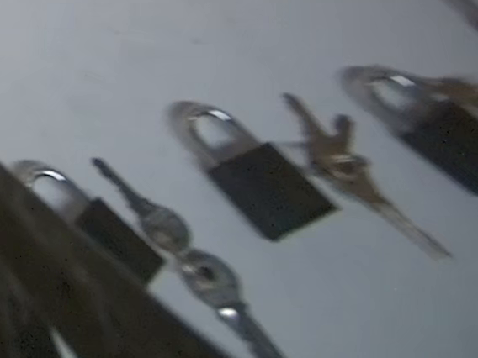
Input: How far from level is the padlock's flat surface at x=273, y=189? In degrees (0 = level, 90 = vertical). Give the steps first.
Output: Normal (right, down, forward): x=0.47, y=-0.43, z=-0.77
Up: x=0.48, y=-0.43, z=-0.76
Result: 1 degree.
